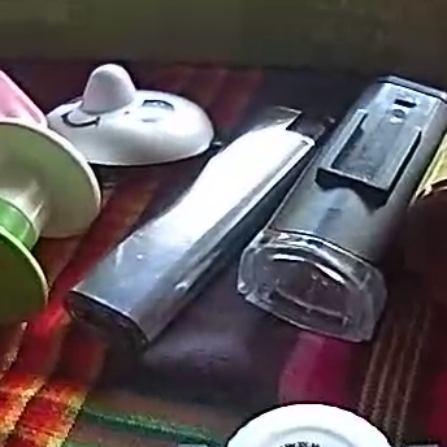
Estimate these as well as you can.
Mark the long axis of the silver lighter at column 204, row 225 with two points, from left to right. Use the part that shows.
column 92, row 337 and column 317, row 115
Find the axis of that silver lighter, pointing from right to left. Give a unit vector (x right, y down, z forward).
(-0.59, 0.59, -0.55)
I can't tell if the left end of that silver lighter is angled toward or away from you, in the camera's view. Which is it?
Toward me.
